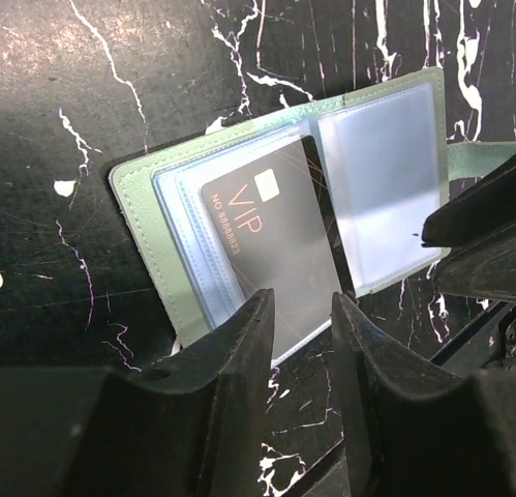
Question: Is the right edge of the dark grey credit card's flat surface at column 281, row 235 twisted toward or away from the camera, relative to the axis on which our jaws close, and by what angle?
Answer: 34° away

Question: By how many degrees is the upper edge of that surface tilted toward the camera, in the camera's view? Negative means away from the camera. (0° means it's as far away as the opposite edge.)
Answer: 12

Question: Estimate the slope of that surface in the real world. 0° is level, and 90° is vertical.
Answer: 5°

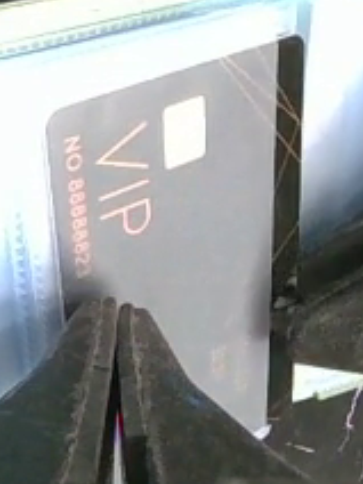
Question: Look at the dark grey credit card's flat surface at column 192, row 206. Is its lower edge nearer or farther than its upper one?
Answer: Farther

